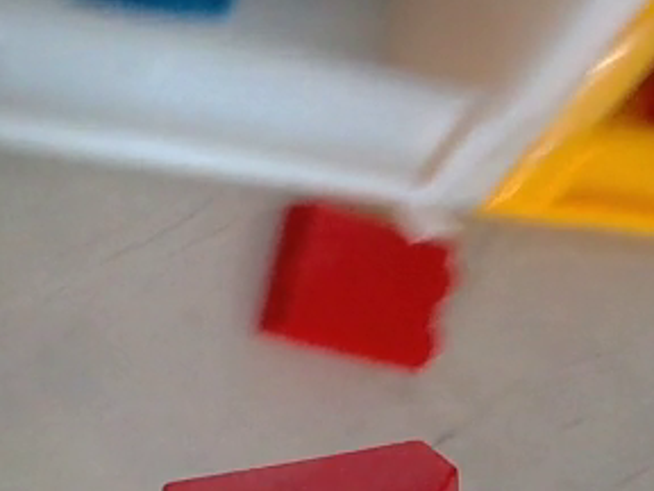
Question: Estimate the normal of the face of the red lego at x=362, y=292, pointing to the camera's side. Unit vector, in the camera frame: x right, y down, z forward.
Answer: (0.44, 0.04, -0.90)

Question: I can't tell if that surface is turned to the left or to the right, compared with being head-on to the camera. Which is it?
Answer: Right

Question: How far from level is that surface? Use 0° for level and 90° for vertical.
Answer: 2°

